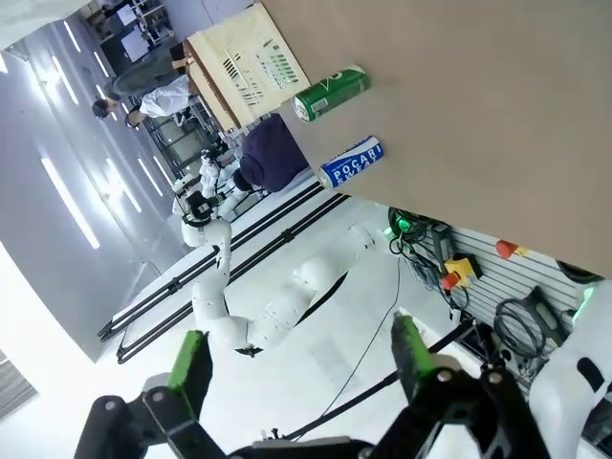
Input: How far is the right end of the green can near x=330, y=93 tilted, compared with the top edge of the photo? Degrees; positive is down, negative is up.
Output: -30
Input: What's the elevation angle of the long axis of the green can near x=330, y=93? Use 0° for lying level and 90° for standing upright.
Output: 87 degrees
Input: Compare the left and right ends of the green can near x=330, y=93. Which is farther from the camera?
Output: Right
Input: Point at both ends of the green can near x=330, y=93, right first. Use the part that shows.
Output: x=366, y=73 and x=295, y=113
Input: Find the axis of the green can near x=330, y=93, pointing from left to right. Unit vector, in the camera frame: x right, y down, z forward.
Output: (0.82, -0.56, 0.10)
